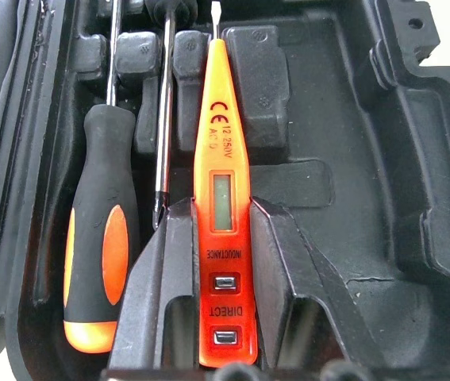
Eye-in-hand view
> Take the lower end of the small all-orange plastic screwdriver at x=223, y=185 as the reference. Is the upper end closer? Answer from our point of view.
no
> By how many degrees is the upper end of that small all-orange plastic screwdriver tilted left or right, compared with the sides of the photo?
left by 2 degrees
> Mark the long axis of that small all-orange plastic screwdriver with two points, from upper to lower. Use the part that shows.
x=216, y=1 and x=228, y=367
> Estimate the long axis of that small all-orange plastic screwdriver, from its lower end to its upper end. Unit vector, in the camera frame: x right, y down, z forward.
(-0.03, -0.95, 0.31)
